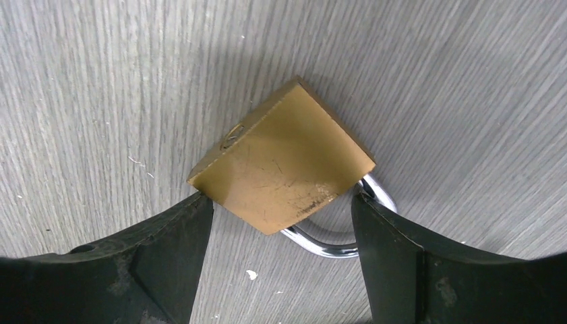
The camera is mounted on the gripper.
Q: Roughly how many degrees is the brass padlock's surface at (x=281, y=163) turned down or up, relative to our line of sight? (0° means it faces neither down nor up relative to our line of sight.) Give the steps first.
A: Normal (right, down, forward): [-0.04, 0.54, -0.84]
Result: down by 33 degrees
